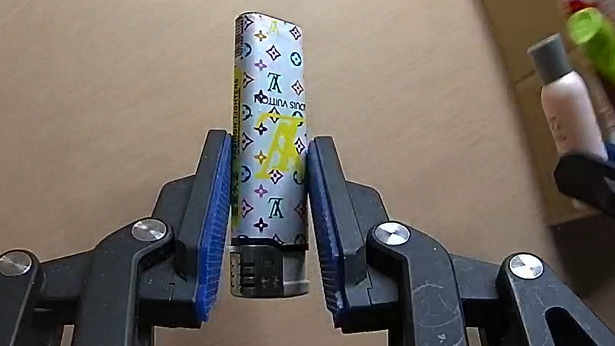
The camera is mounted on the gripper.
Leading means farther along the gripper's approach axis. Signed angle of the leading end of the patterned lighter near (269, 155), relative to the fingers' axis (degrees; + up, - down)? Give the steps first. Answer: Ends: upper (272, 12); lower (265, 297)
Axis, lower to upper (right, down, forward): [0.00, -0.98, 0.18]
Fingers: [-0.09, -0.55, 0.83]
Result: 46
